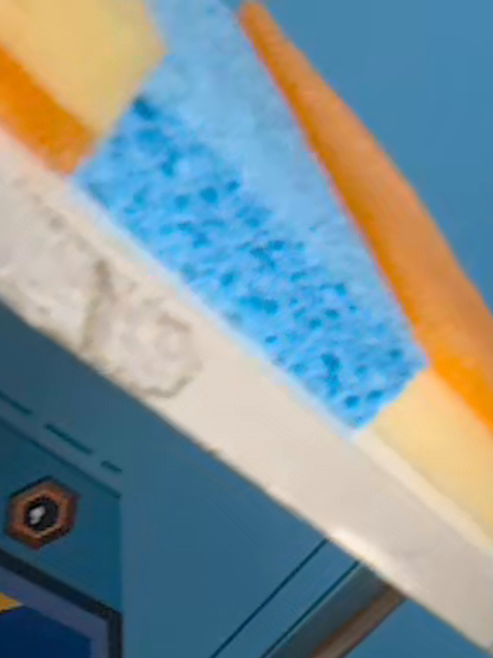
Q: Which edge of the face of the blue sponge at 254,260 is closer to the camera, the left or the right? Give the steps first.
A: Normal (right, down, forward): [0.53, 0.28, -0.80]
Result: The left edge.
